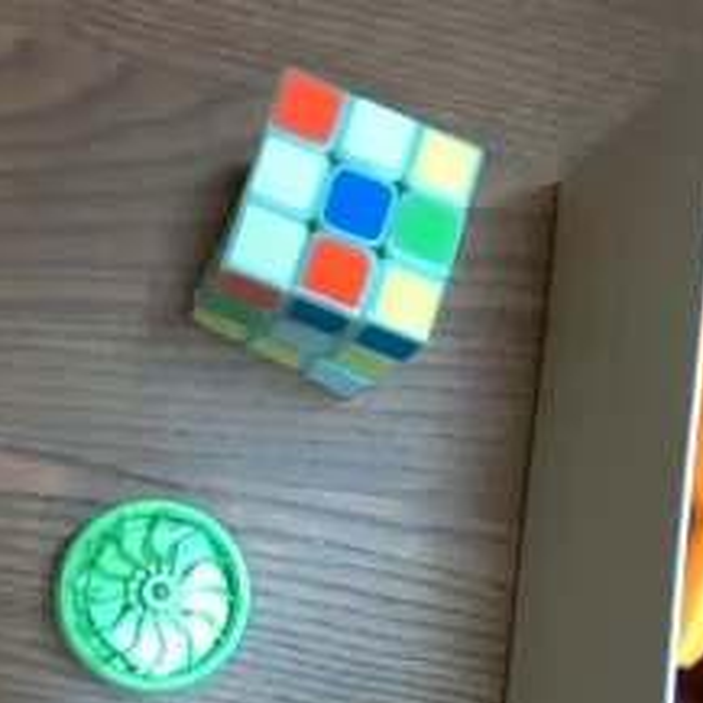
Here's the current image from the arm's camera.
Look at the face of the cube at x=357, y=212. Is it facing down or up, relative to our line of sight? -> up
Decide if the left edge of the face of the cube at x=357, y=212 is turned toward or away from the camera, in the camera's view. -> toward
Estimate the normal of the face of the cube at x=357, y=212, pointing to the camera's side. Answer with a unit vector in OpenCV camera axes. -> [0.26, -0.27, -0.93]
